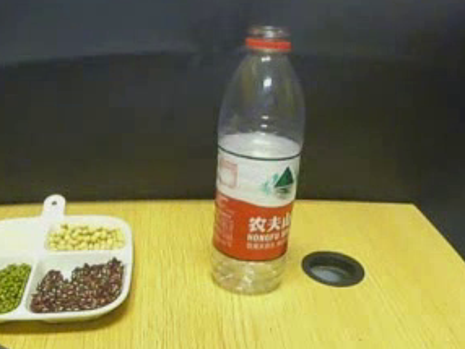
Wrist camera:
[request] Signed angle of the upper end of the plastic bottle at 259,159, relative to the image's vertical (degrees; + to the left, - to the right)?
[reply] -4
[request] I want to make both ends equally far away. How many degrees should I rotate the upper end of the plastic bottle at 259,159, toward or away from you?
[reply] Turn it away from me by 11°
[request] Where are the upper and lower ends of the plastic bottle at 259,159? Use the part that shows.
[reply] 266,26 and 246,293
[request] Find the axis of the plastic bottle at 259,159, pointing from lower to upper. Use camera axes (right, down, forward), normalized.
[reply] x=0.06, y=-0.97, z=-0.21
